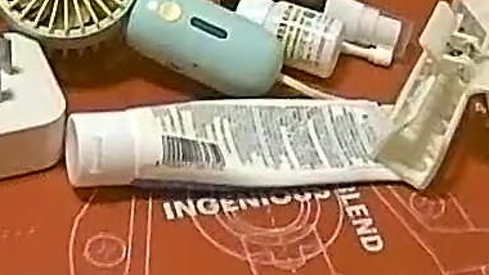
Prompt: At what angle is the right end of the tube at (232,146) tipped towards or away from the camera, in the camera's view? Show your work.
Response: Ends: right (400,143); left (65,150)
Axis, left to right (right, down, forward): (0.90, -0.02, 0.44)
Result: away from the camera by 26 degrees

